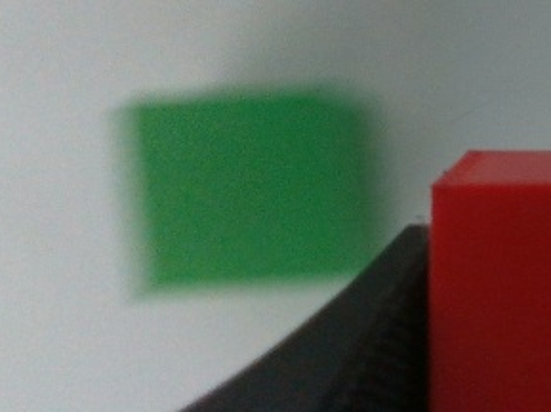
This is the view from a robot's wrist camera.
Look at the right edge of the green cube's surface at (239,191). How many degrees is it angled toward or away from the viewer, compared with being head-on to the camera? 16 degrees toward
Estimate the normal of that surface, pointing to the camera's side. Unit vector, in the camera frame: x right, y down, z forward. [-0.24, 0.03, -0.97]
